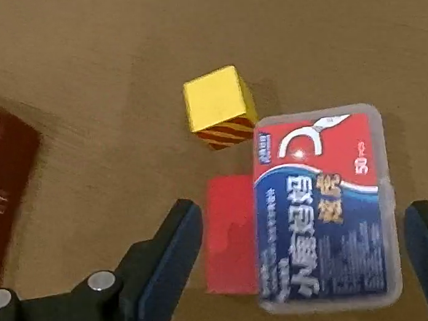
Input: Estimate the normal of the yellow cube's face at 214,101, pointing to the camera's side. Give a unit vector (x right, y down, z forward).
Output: [-0.41, -0.29, -0.86]
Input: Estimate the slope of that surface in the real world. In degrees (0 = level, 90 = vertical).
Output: 2 deg
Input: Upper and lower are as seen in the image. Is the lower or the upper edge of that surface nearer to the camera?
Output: lower
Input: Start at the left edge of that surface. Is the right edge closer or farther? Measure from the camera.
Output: closer
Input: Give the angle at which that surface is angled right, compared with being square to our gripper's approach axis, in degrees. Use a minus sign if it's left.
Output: -15
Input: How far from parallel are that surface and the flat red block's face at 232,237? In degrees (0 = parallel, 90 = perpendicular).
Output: 4 deg
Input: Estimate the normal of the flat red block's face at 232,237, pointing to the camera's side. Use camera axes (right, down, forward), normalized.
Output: [-0.45, -0.34, -0.83]
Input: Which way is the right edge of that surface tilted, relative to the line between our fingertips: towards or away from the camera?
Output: towards
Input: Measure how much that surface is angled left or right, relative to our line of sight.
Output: 25 deg left
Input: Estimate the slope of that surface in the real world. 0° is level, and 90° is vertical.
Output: 5 deg
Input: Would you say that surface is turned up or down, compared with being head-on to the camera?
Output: up
